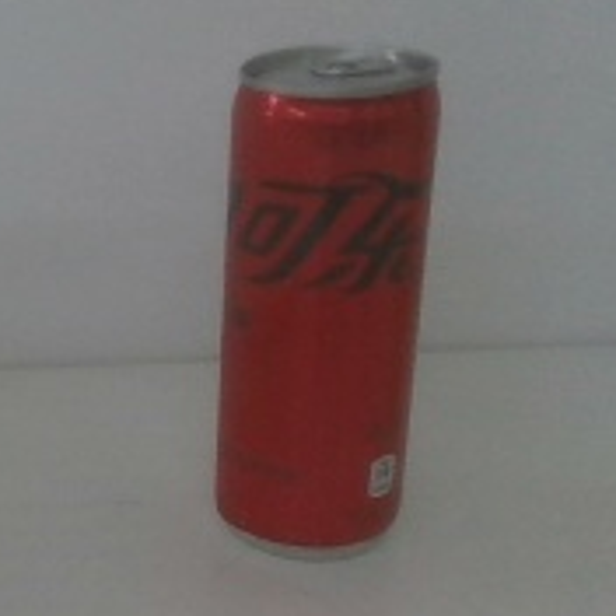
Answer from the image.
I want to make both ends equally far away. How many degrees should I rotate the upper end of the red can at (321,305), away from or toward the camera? turn it away from the camera by 28 degrees
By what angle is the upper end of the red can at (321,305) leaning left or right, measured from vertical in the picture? right by 3 degrees
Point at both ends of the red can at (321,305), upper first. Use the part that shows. (337,46) and (307,555)
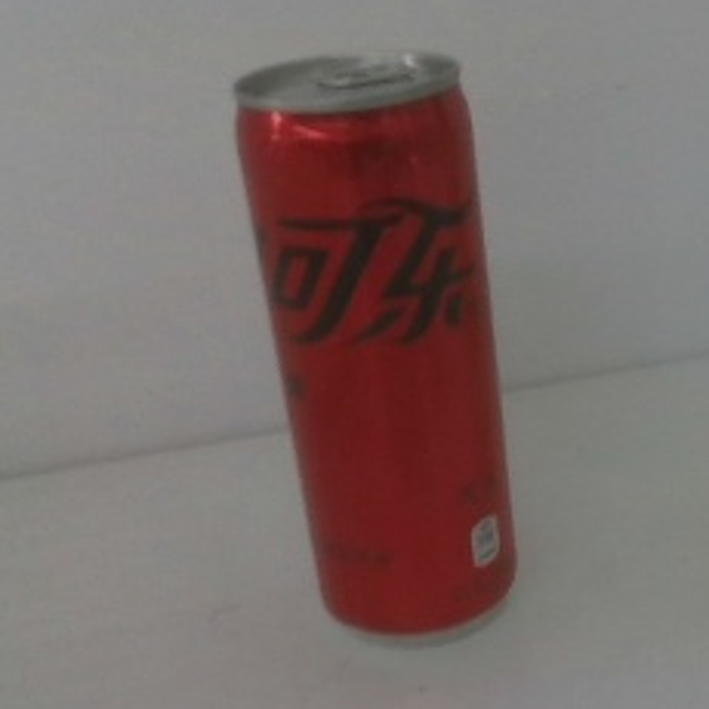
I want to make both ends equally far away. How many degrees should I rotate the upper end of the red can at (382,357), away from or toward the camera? turn it away from the camera by 31 degrees
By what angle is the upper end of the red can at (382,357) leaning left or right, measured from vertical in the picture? left by 7 degrees
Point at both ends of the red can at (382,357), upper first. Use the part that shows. (342,56) and (419,640)
